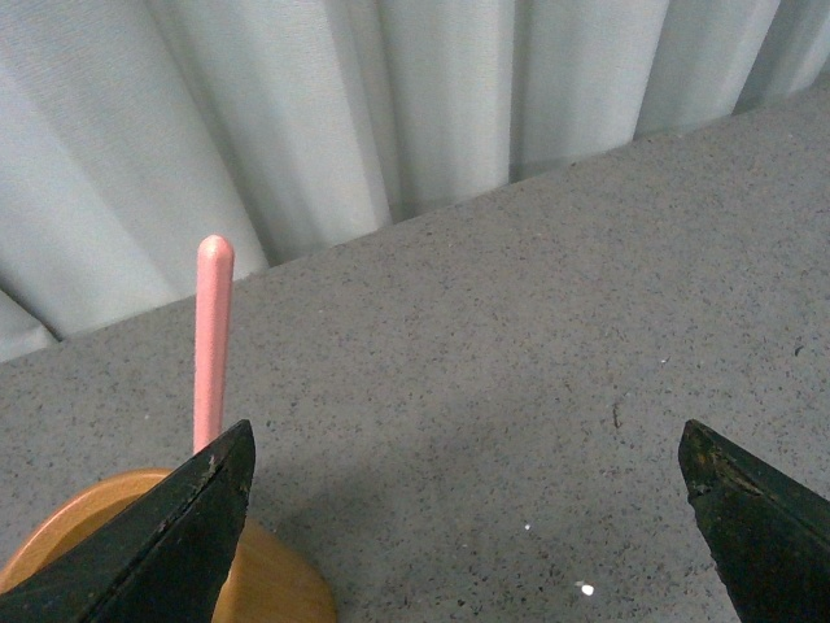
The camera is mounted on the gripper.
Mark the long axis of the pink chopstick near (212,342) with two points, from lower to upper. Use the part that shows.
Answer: (206,451) and (218,235)
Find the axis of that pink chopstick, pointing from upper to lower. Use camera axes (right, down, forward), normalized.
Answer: x=-0.22, y=0.88, z=0.41
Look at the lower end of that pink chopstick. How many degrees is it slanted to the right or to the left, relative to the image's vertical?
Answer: to the left by 3 degrees
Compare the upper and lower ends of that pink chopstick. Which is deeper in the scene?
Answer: the lower end
